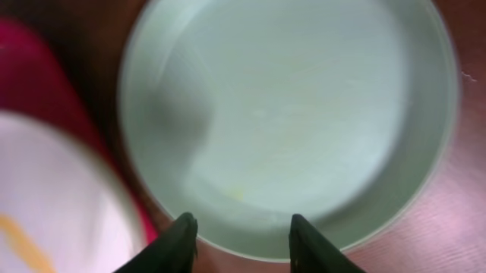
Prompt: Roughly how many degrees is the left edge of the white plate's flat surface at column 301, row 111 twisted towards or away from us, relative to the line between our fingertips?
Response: away by 7°

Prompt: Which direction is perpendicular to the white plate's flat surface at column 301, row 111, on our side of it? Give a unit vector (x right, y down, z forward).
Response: [-0.12, 0.15, -0.98]

